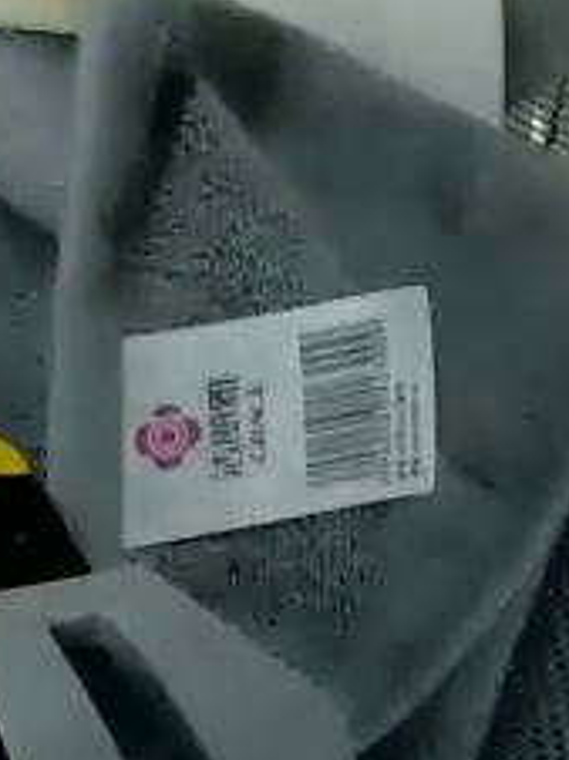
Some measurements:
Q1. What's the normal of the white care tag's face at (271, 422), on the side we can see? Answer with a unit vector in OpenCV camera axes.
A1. x=0.35, y=-0.23, z=-0.91

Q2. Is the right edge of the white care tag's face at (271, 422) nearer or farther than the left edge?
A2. farther

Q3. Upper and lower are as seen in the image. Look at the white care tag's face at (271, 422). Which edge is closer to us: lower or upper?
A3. the lower edge

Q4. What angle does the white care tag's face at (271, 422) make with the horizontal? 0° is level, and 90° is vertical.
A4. 8°

